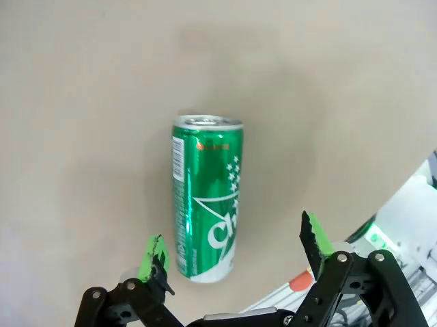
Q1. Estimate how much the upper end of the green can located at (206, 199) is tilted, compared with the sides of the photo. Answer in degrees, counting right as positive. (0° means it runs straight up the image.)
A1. 3

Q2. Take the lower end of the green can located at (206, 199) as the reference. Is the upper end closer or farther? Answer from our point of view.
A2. closer

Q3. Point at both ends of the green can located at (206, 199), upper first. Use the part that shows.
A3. (211, 115) and (203, 282)

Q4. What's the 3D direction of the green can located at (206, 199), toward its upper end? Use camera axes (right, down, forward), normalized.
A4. (0.06, -0.95, -0.30)

